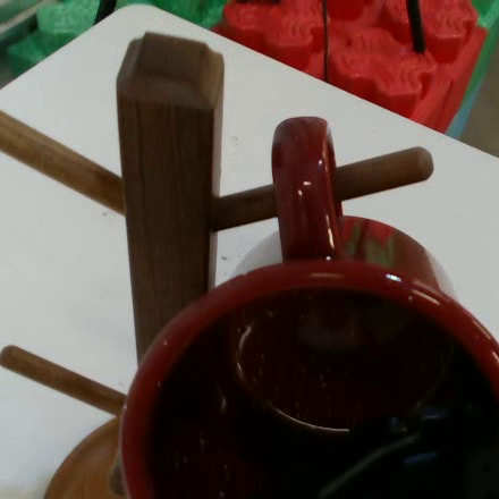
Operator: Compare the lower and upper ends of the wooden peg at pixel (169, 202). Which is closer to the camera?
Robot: the upper end
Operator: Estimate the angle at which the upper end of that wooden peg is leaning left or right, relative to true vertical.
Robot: right by 3 degrees
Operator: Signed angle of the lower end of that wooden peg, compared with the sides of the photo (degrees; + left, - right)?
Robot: 2
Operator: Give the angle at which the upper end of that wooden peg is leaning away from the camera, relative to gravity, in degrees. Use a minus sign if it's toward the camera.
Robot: -2
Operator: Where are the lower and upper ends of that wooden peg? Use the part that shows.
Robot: (162, 359) and (175, 36)
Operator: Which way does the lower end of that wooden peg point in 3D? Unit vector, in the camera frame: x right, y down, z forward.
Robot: [-0.12, 0.62, 0.77]
